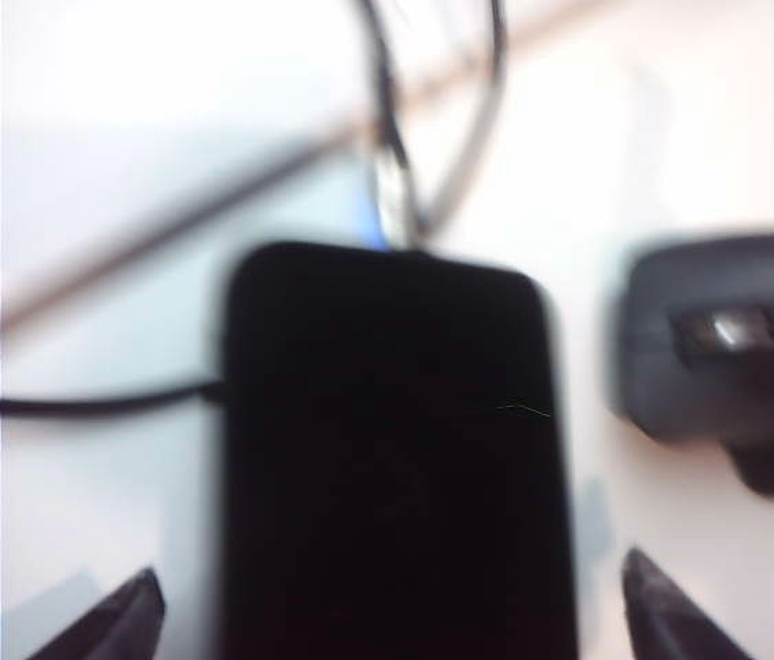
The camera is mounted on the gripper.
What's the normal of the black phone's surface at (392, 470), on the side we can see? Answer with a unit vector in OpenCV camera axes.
x=0.37, y=-0.09, z=-0.92

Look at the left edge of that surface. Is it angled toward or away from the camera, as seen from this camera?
toward

